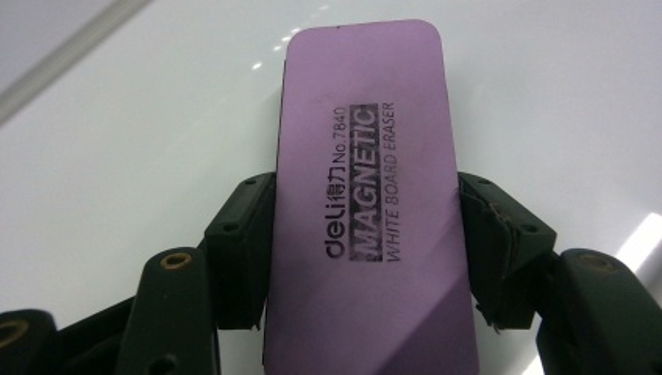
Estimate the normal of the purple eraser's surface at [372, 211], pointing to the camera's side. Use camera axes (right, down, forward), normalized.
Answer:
[-0.08, -0.28, -0.95]
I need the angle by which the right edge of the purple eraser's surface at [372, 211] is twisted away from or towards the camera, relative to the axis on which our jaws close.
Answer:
5 degrees towards the camera.
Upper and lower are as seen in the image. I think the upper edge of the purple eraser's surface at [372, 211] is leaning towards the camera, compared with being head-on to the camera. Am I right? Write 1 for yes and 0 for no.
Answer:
0
